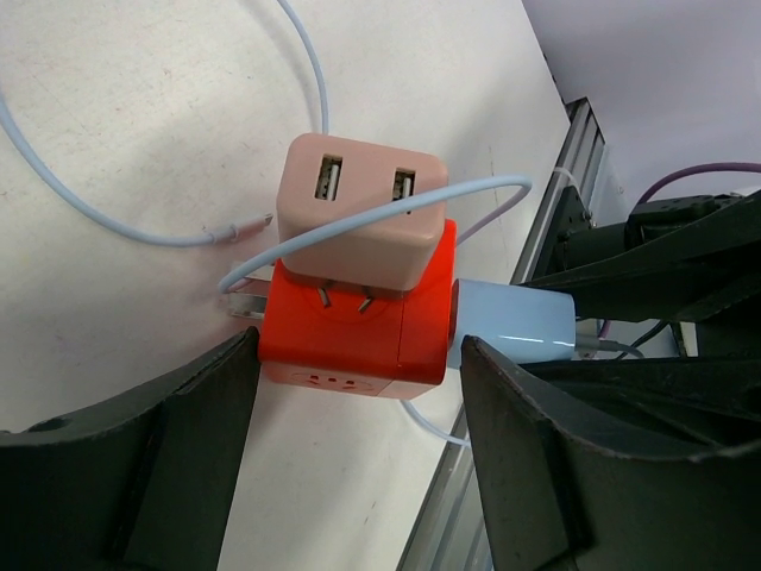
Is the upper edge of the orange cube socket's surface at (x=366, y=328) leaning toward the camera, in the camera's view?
No
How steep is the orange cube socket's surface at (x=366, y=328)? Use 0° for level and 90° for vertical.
40°
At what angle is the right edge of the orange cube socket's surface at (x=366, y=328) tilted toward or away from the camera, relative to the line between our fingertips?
7° away
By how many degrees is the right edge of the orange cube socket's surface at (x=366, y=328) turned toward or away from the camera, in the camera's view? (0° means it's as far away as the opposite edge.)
6° away
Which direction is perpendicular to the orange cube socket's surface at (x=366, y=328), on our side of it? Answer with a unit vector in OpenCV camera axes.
[0.13, -0.28, -0.95]
